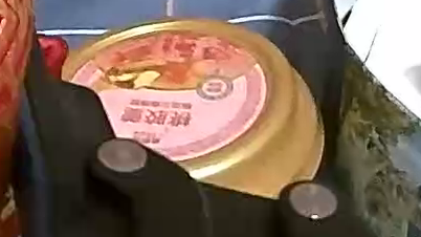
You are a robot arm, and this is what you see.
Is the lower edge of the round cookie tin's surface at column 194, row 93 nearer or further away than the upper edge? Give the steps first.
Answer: Normal (right, down, forward): (-0.02, -0.73, -0.68)
Result: Nearer
